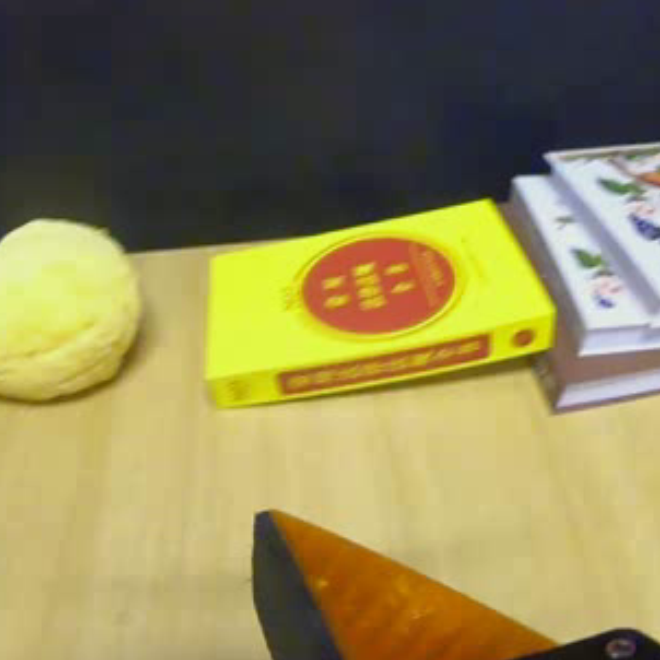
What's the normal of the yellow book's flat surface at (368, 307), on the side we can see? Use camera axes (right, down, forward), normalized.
[-0.10, -0.67, -0.73]
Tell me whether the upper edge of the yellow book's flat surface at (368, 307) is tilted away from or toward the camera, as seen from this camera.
away from the camera
